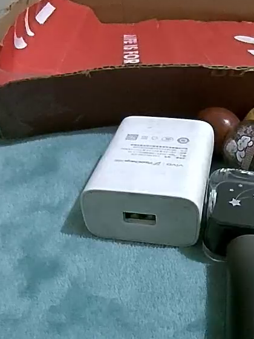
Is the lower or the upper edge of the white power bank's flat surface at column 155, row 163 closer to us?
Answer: The lower edge.
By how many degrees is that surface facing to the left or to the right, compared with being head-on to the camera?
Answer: 4° to the left.
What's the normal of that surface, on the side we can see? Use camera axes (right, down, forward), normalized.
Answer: x=-0.09, y=-0.81, z=-0.58
